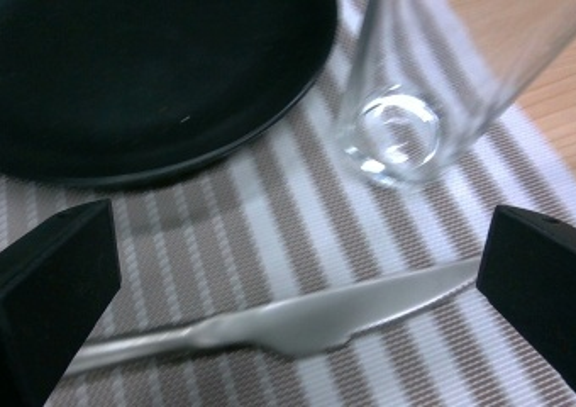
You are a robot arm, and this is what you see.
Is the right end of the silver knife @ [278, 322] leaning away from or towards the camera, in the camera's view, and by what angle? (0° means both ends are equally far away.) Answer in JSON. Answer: {"direction": "away", "degrees": 6}
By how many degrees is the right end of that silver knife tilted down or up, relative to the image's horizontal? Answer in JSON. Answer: {"direction": "up", "degrees": 11}
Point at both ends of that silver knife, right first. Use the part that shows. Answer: [486, 280] and [64, 364]
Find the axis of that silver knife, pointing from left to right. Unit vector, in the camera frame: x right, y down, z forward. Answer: x=0.97, y=-0.16, z=0.16
